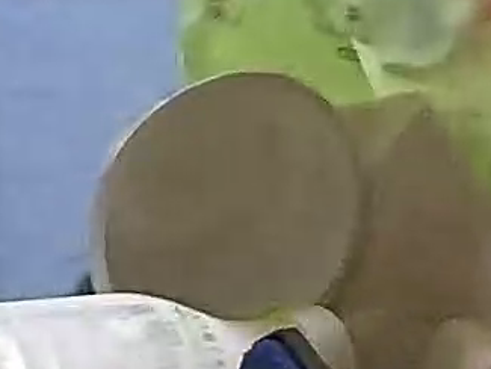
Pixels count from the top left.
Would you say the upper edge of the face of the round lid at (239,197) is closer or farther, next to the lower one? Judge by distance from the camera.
Closer
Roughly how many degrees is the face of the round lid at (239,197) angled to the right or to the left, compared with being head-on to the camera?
26° right
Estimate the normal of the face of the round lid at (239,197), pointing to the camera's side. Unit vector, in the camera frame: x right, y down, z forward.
[0.43, 0.21, -0.88]
